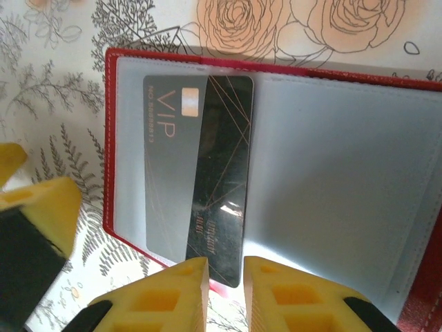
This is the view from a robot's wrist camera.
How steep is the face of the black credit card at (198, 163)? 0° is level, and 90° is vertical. 5°
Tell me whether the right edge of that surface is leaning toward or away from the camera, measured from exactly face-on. toward
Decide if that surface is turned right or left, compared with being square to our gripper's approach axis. left
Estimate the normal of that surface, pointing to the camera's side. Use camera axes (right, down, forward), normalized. x=-0.56, y=0.10, z=-0.82
